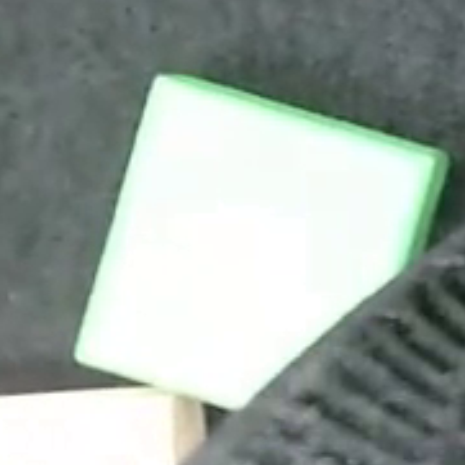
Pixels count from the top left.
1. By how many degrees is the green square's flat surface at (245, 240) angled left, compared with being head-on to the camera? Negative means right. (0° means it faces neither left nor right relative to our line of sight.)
24
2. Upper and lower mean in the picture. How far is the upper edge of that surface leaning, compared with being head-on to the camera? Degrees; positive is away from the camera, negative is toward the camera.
-7
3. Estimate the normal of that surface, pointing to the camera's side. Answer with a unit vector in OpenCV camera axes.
x=-0.41, y=0.10, z=-0.91
